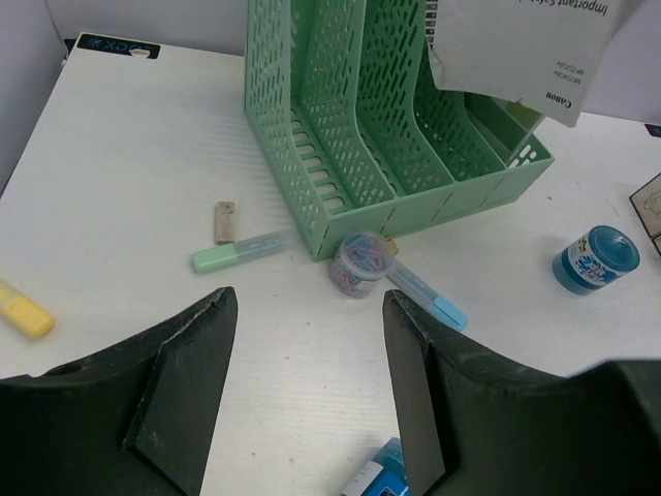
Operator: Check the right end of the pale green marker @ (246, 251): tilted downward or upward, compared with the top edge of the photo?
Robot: up
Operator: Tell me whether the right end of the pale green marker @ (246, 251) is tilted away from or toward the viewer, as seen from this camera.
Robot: away
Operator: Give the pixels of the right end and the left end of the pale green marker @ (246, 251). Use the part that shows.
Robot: (298, 237) and (192, 265)
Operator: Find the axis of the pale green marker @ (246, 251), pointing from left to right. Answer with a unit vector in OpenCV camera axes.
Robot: (0.86, -0.25, 0.45)
